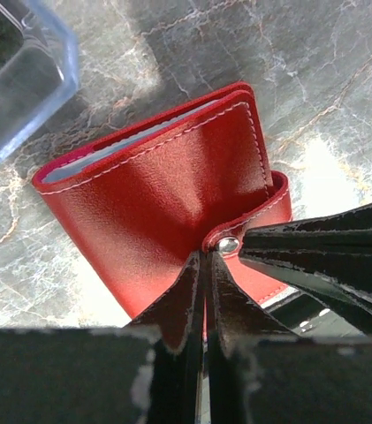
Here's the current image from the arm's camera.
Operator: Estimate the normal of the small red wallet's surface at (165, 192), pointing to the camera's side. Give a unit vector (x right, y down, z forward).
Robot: x=0.29, y=0.48, z=-0.83
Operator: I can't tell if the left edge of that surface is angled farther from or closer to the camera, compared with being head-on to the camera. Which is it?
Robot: Closer.
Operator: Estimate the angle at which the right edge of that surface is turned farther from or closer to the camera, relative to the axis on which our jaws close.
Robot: 20° farther.
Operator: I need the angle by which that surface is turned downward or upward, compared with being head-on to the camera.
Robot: 27° down.
